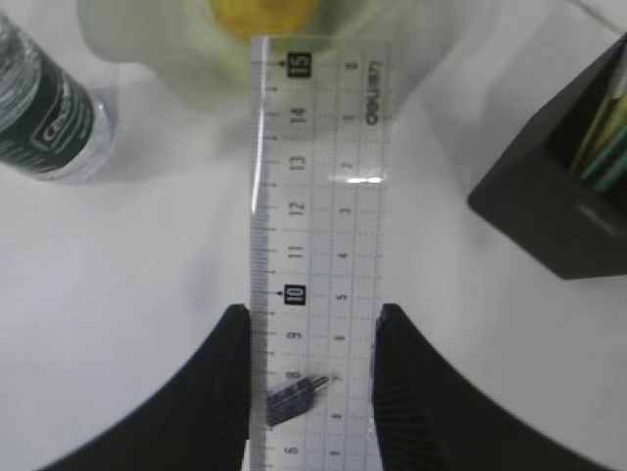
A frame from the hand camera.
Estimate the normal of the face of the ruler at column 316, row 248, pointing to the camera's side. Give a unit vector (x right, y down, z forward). x=-0.04, y=0.24, z=-0.97
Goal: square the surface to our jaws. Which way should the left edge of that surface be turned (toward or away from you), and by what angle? turn it toward me by 4 deg
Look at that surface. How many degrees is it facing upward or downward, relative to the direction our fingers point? upward by 13 deg
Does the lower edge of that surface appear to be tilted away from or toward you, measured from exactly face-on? away from me
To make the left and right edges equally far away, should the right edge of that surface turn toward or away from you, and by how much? turn it away from me by 2 deg
